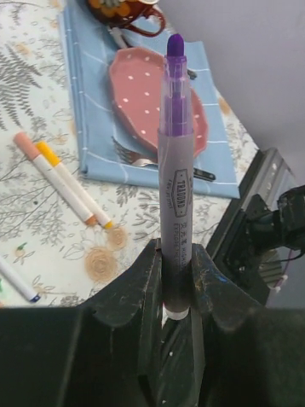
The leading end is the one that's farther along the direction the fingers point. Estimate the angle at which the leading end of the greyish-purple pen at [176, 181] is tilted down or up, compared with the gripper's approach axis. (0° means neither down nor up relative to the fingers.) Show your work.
Ends: upper [175, 34]; lower [177, 319]
Axis, lower to upper (right, down, forward): x=-0.04, y=-0.86, z=-0.51
Fingers: x=0.06, y=-0.76, z=0.65
Result: 72 degrees up
